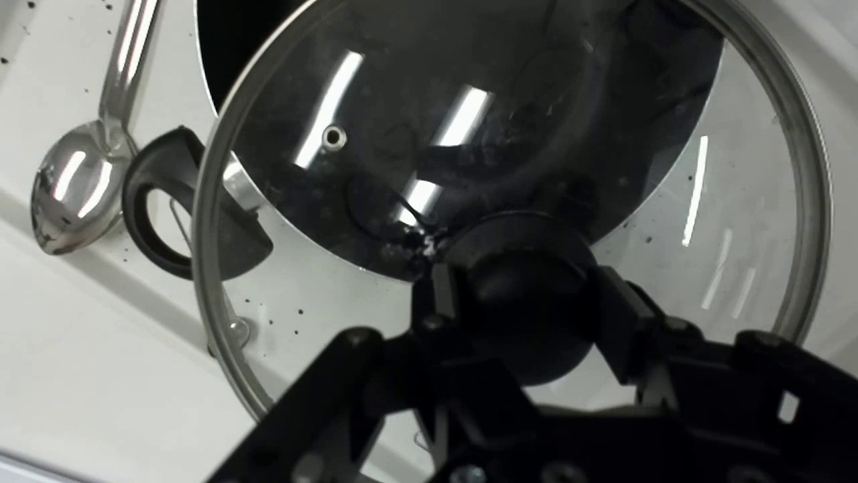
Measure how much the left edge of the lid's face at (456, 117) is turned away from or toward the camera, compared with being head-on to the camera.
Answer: Toward by 3°
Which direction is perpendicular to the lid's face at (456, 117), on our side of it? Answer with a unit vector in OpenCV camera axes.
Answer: [0.00, 0.29, -0.96]
